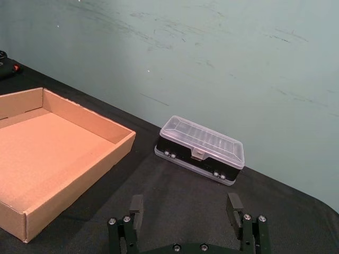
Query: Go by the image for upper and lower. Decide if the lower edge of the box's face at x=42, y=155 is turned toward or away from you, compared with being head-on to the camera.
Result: toward
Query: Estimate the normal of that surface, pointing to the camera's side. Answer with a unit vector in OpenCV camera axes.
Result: (0.31, -0.85, -0.43)
